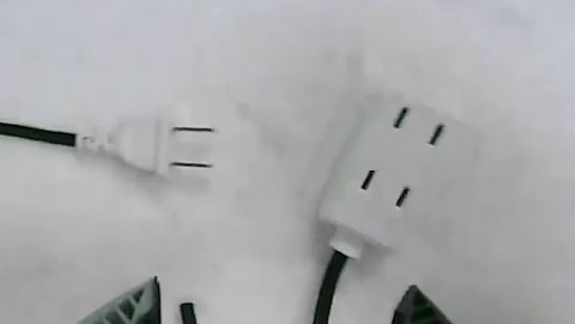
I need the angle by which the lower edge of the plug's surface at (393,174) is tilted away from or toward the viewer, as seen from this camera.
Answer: 0°
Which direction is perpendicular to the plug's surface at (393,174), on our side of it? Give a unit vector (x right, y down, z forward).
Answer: (0.00, -0.03, -1.00)
